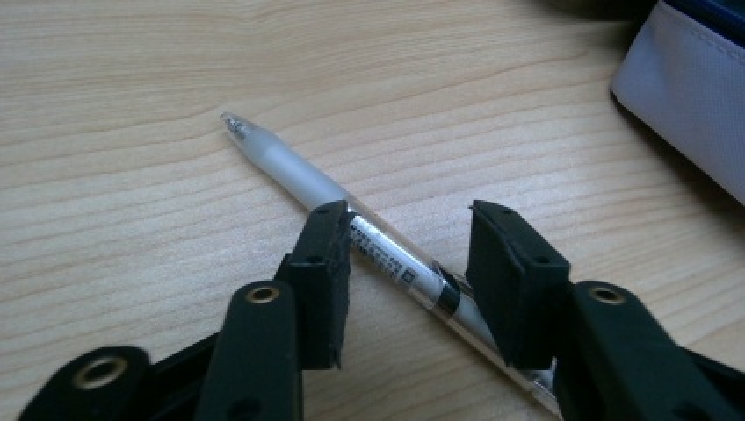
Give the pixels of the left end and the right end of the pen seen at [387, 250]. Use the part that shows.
[227, 108] and [564, 406]
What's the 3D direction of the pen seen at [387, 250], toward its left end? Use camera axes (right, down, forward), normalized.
x=-0.73, y=-0.63, z=0.25
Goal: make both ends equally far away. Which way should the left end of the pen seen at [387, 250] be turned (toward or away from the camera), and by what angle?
Turn it toward the camera by 12°.
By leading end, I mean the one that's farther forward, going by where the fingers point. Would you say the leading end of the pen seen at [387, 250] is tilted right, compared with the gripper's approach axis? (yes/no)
No.
